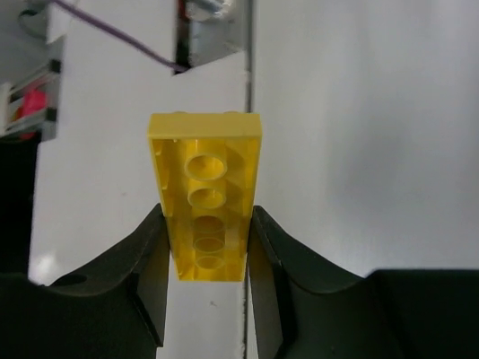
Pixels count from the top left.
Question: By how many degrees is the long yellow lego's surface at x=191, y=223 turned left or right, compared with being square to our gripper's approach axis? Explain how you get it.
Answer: Normal (right, down, forward): x=0.05, y=0.73, z=-0.68
Fingers: x=-0.05, y=-0.79, z=0.61
Result: 0 deg

